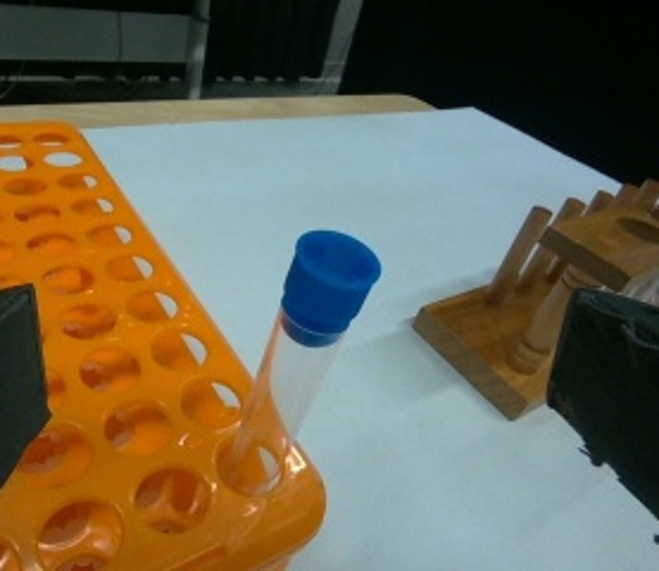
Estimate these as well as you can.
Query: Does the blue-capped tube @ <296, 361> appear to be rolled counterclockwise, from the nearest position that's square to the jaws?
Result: no
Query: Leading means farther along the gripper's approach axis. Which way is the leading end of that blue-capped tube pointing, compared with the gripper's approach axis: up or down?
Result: down
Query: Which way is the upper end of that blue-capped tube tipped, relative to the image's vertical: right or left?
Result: right
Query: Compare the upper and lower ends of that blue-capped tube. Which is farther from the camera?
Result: the lower end
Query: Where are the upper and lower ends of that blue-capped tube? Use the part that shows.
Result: <347, 235> and <243, 493>
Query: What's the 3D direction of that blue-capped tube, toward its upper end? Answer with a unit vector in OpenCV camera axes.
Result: [0.29, -0.74, -0.61]
